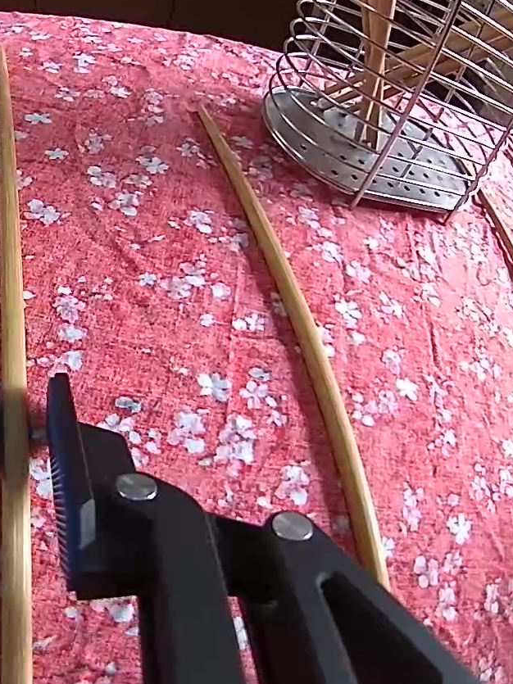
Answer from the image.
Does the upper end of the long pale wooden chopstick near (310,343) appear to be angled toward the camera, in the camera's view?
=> No
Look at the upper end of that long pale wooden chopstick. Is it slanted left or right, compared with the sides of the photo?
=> Left
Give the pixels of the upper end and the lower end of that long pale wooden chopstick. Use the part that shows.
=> (200,108) and (377,591)
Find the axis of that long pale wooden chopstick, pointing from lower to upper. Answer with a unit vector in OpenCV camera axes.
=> x=-0.31, y=-0.86, z=0.42
